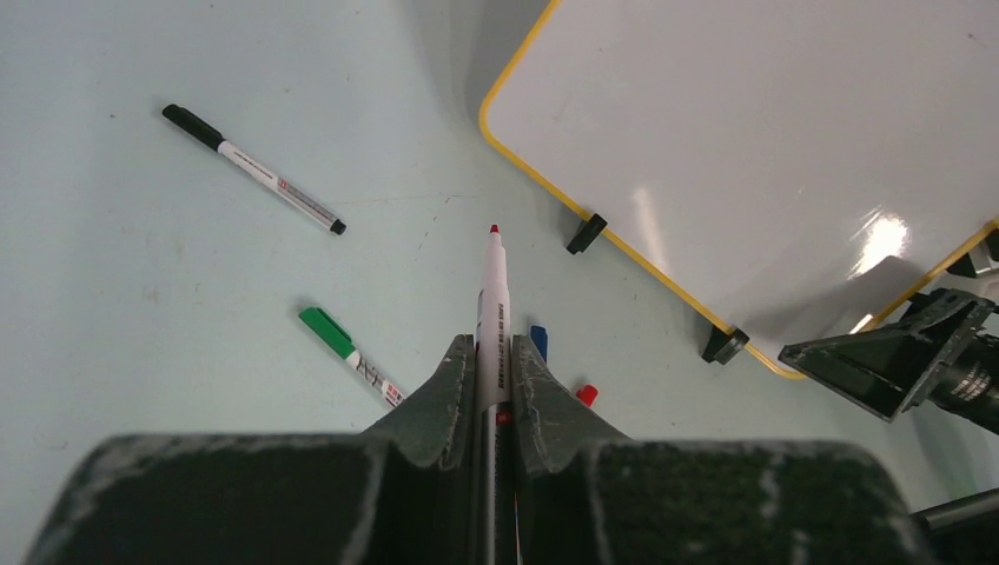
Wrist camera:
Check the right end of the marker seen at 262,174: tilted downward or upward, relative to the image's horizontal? down
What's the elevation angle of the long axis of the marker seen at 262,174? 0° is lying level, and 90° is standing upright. 1 deg
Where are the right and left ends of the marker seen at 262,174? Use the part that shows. 343,231 and 166,106
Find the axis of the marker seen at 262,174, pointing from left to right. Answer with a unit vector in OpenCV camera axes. [0.81, 0.58, 0.12]
